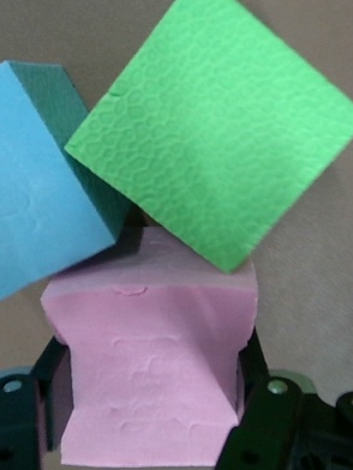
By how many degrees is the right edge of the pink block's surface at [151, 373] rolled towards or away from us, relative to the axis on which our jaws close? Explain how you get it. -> Normal (right, down, forward): [-0.06, 0.30, -0.95]
Line between the fingertips: [1.00, -0.02, -0.03]
Result: 2 deg towards
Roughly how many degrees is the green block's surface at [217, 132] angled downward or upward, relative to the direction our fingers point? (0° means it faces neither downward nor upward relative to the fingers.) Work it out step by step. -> Normal (right, down, forward): [-0.04, 0.32, -0.95]
Fingers: [0.02, -0.19, 0.98]
Result: 8 deg down
